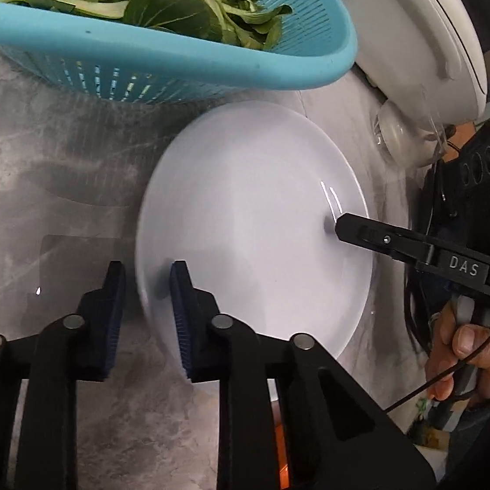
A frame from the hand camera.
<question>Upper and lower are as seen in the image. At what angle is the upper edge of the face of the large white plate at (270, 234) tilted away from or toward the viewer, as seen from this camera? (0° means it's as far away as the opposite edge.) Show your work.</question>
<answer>Normal (right, down, forward): [0.57, -0.06, -0.82]
Result: Away by 7°</answer>
